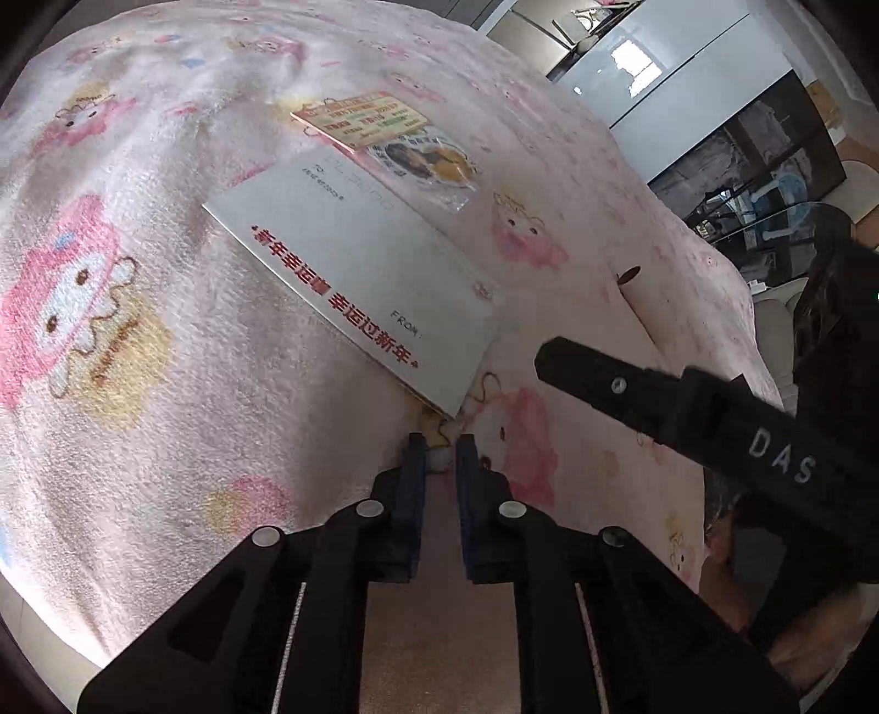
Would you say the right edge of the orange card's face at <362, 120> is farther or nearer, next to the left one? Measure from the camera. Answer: farther
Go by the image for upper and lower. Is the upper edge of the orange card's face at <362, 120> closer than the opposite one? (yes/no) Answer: no
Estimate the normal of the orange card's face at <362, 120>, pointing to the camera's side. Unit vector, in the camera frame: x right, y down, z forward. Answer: x=0.51, y=-0.37, z=-0.78
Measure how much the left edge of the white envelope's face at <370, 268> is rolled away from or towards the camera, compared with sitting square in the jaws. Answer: 34° towards the camera
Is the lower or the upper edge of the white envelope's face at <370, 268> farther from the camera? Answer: the upper edge
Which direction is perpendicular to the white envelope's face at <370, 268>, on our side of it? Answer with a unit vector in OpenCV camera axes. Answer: x=0.57, y=-0.38, z=-0.73
